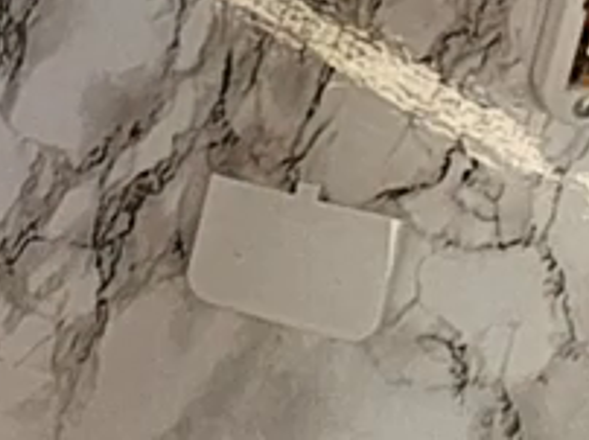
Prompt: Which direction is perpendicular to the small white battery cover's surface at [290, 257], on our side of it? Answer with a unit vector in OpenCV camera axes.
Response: x=-0.24, y=0.01, z=-0.97

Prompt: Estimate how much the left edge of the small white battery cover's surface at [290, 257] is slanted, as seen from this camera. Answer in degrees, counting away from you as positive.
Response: 14

